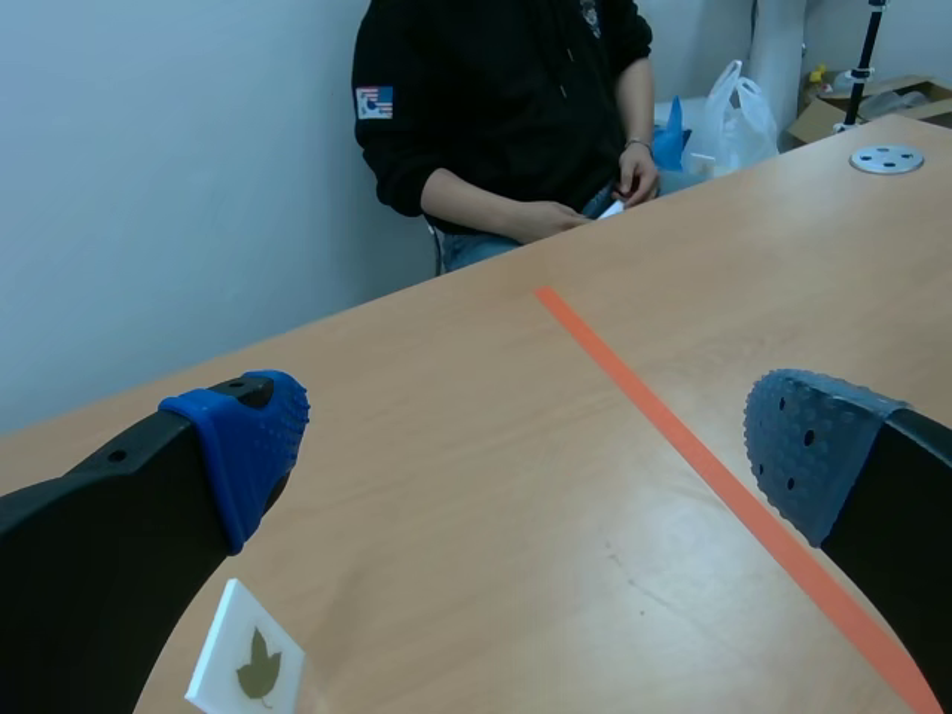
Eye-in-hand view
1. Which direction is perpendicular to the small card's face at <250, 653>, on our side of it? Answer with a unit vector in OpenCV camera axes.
(0.97, -0.19, -0.17)
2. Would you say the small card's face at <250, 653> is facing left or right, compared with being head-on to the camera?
Right.
